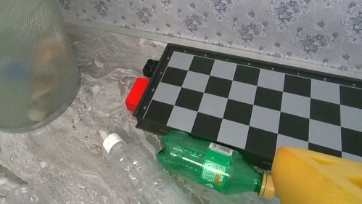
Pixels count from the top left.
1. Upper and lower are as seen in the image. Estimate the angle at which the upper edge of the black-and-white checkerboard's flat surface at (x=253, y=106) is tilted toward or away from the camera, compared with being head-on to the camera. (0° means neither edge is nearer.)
Away by 35°.
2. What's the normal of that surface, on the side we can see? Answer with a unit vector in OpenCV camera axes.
(-0.02, -0.57, -0.82)
